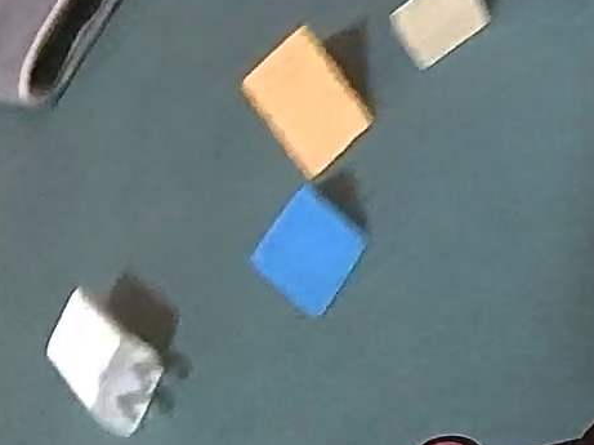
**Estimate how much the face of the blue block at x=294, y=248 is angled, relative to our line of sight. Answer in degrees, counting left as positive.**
-2

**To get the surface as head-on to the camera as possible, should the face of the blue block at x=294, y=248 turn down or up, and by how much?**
0°.

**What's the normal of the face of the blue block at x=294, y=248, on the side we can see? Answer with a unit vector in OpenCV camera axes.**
x=0.04, y=-0.02, z=-1.00

